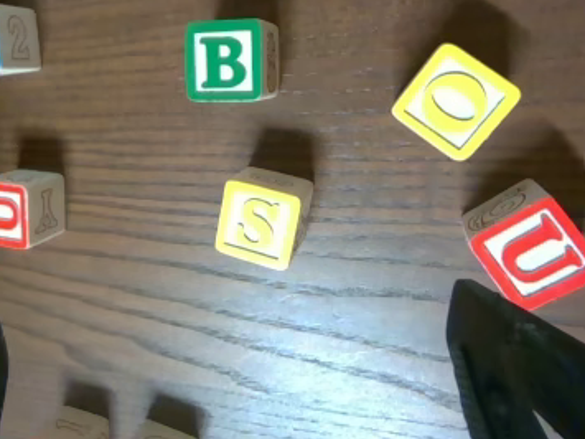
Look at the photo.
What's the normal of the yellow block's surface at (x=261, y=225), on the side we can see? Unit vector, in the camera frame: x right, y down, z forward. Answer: x=-0.21, y=0.28, z=-0.94
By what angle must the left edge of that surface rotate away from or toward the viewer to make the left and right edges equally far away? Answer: turn it toward the viewer by 16°
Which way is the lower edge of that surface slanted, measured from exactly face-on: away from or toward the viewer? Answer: away
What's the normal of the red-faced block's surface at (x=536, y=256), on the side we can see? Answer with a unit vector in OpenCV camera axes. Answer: x=-0.20, y=0.26, z=-0.94
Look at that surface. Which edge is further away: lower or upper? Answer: lower
